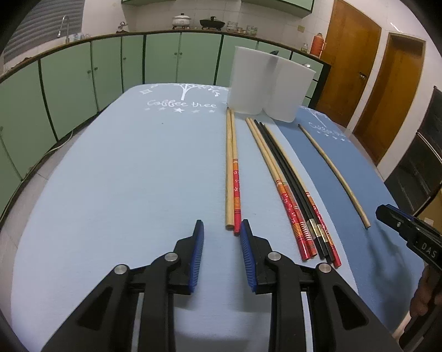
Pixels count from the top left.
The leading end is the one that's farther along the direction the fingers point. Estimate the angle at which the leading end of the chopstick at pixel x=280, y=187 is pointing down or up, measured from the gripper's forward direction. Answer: 32 degrees up
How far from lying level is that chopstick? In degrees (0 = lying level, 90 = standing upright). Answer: 0 degrees
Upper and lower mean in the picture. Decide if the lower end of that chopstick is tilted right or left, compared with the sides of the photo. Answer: right
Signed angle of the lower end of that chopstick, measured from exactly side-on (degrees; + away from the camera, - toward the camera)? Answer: -43
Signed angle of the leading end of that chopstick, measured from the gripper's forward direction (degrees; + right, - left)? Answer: -7
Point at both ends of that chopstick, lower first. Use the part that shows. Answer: x=306, y=260 and x=247, y=118
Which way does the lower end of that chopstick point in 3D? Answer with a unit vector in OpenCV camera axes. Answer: (0.11, 0.71, -0.69)
